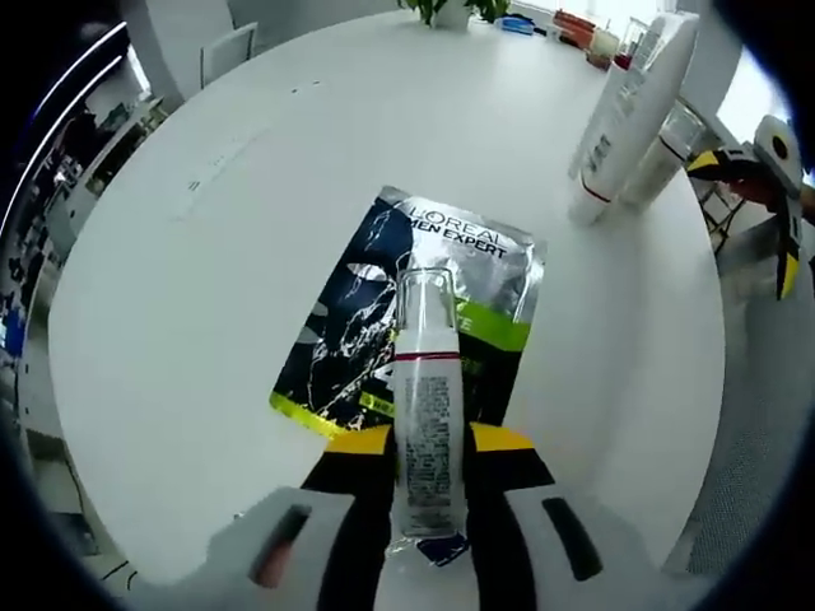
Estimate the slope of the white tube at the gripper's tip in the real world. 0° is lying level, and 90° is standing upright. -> 3 deg
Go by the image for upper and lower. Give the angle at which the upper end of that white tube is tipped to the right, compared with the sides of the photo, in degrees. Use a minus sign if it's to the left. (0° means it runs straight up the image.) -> -2
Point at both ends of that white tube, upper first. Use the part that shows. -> <422, 268> and <432, 537>
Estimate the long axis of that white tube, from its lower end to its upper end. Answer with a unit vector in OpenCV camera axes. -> (-0.03, -0.95, 0.30)
